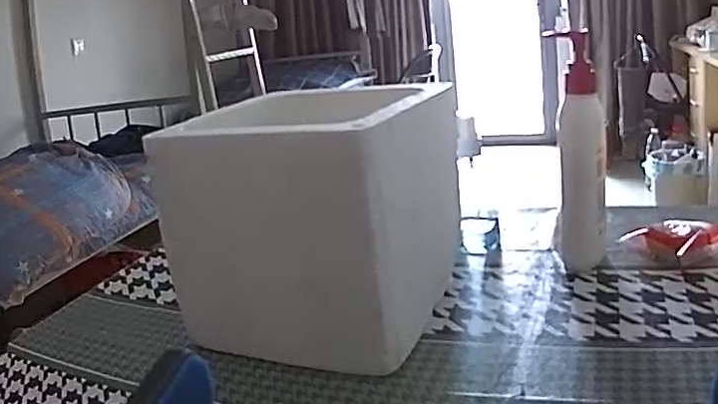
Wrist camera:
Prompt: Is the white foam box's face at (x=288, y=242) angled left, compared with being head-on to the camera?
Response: Yes.

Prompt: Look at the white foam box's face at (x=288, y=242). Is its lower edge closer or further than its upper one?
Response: Further.

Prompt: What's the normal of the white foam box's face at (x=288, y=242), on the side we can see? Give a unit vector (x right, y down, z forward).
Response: x=-0.39, y=0.32, z=-0.86

